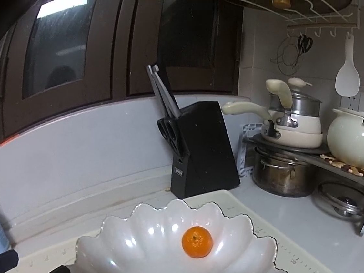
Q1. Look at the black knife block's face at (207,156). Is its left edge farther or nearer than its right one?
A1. nearer

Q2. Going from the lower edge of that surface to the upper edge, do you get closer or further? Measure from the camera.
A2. closer

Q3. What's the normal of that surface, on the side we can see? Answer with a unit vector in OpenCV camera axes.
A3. [0.41, 0.14, -0.90]

